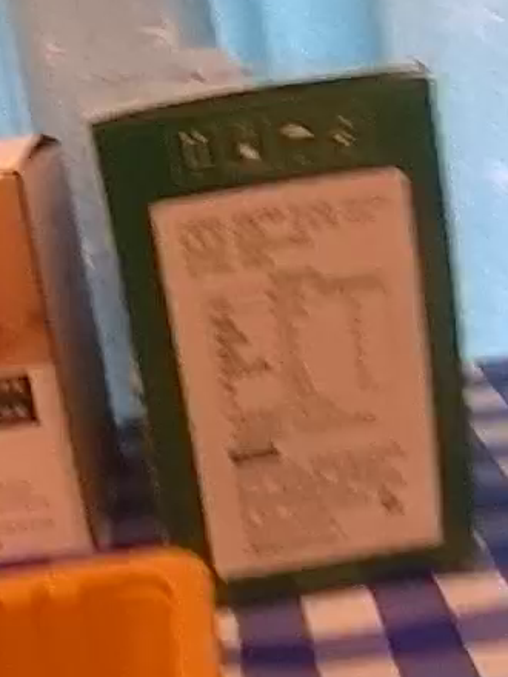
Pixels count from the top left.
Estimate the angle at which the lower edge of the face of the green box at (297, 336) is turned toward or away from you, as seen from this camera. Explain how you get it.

Normal (right, down, forward): [0.14, 0.25, -0.96]
Result: away by 15 degrees

